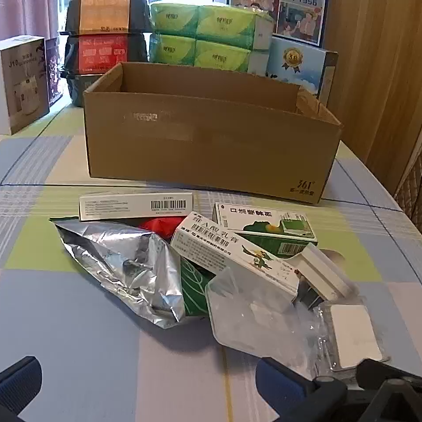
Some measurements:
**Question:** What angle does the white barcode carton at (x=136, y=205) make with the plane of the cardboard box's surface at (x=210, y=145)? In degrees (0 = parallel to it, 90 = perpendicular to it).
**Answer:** 14°.

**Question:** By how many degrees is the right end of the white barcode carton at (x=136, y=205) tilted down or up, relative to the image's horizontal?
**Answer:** Up by 2°.

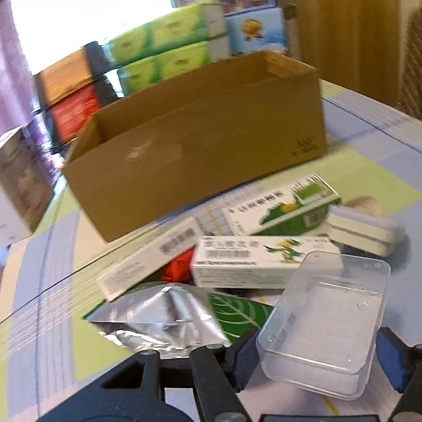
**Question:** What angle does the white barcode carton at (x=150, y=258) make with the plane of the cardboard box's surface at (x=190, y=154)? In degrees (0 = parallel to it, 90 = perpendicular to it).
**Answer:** 13°.

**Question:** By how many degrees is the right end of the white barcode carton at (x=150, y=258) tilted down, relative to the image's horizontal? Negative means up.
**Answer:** -33

